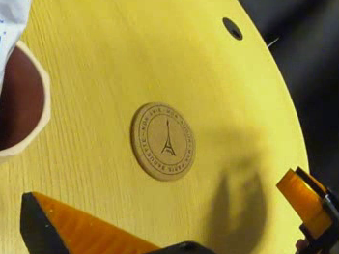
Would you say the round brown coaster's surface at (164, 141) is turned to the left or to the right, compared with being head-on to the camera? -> right
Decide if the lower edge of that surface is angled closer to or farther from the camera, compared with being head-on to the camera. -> closer
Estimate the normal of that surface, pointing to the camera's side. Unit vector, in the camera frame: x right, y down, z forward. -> (0.70, -0.33, -0.63)
